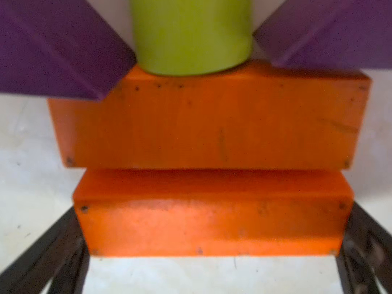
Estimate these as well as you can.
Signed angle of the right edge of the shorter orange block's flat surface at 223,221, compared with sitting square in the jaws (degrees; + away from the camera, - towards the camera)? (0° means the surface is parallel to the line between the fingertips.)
1
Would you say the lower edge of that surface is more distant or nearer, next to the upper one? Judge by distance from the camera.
more distant
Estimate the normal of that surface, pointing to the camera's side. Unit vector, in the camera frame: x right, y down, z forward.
x=-0.02, y=0.61, z=-0.79
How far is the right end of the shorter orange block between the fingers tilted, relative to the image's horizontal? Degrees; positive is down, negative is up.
-1
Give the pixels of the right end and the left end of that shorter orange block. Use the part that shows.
358,215 and 68,218
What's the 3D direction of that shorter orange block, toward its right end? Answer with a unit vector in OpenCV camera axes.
x=1.00, y=-0.01, z=-0.04
